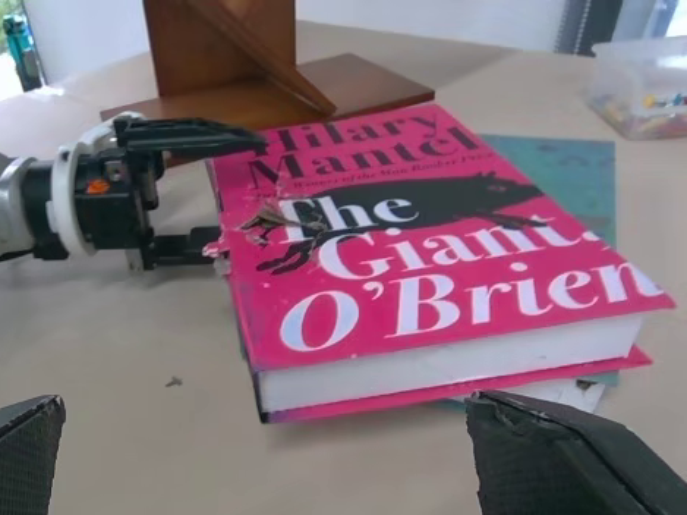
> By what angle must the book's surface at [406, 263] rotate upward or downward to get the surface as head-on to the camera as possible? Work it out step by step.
Normal (right, down, forward): (-0.01, -0.83, -0.55)
Result: Turn it downward by 56 degrees.
